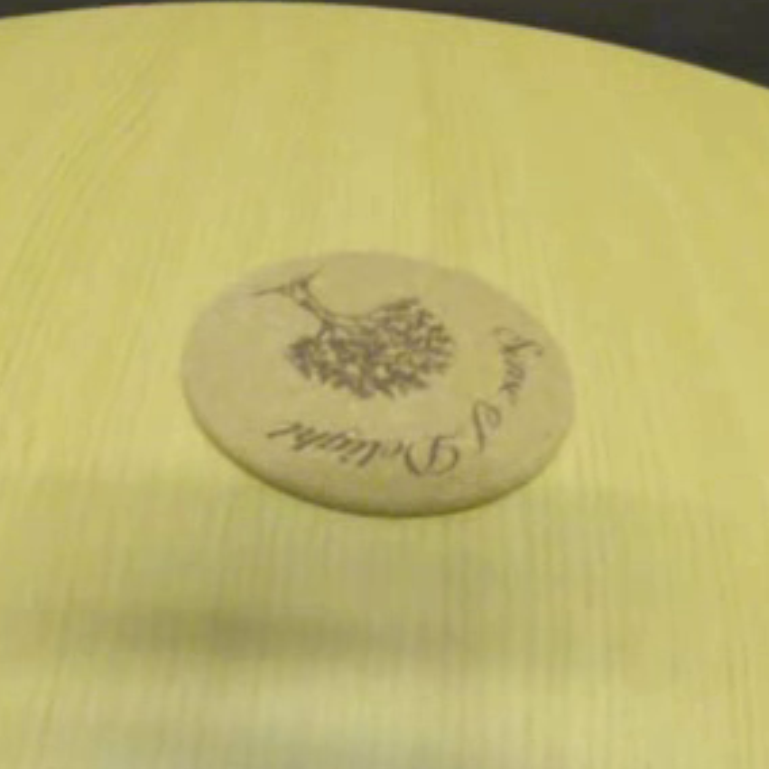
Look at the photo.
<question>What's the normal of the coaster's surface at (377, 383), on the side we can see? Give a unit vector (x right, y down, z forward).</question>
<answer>(0.12, -0.67, -0.74)</answer>
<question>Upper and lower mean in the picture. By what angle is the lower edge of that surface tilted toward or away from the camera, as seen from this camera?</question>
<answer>42° toward the camera</answer>
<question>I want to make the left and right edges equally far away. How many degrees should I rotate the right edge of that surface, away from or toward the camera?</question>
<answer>Turn it 9° toward the camera</answer>
